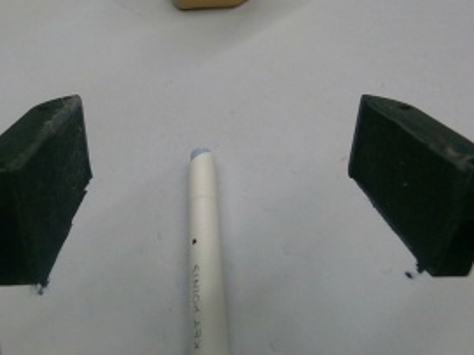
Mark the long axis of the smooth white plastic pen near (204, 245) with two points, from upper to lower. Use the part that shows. (200, 149) and (209, 354)
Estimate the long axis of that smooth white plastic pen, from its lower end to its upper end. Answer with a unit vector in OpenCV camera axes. [-0.09, -0.79, 0.60]
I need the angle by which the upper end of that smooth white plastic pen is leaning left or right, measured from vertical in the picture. Left by 3°.
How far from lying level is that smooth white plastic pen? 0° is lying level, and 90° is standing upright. 1°.
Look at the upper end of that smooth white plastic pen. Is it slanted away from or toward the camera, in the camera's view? Away from the camera.
